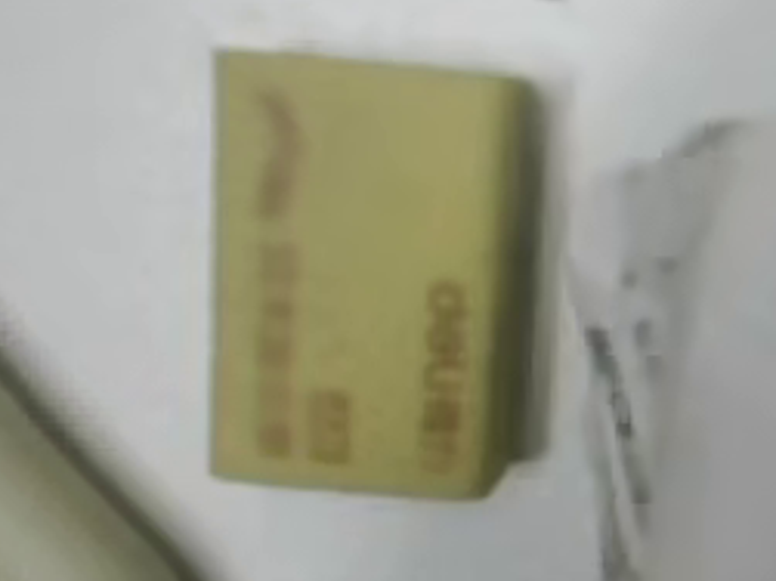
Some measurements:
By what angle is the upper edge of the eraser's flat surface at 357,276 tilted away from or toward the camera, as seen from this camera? Toward the camera by 10°
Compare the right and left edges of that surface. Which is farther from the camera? The left edge
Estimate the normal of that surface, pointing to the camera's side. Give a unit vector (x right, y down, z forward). x=-0.20, y=0.18, z=-0.96
